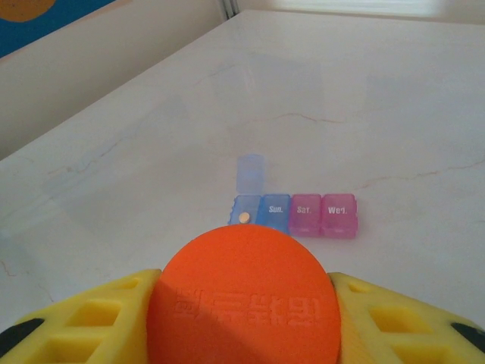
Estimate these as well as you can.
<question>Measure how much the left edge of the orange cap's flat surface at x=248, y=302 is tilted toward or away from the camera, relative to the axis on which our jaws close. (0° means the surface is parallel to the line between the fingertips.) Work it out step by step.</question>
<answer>Normal (right, down, forward): [-0.04, -0.53, -0.85]
Line between the fingertips: [1.00, 0.01, 0.00]
Result: 2° away</answer>
